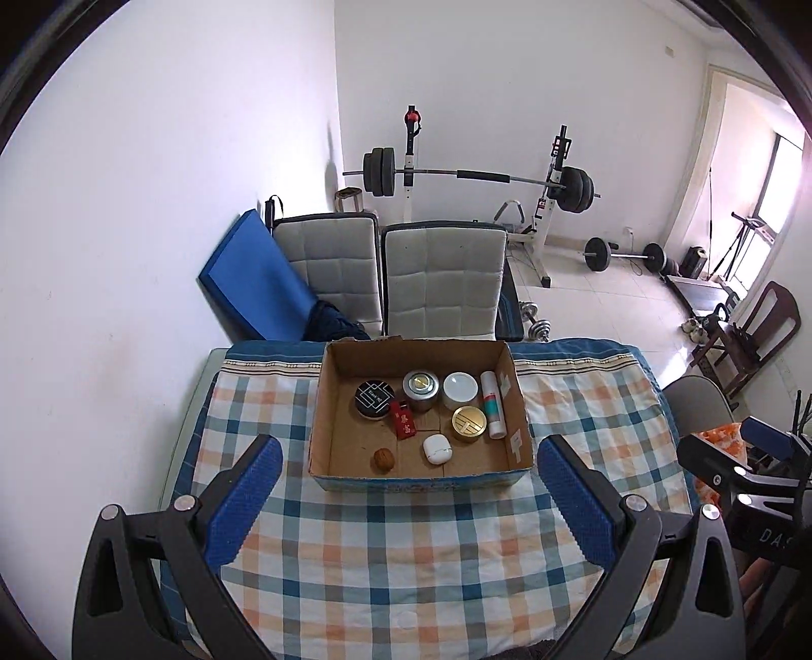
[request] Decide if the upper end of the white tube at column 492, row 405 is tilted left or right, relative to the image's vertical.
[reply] left
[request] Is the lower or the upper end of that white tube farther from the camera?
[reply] the upper end
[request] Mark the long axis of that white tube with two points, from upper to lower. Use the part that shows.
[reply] column 486, row 370 and column 498, row 439
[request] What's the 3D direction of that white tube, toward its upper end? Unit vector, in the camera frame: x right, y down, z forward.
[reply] x=0.00, y=-0.73, z=0.69
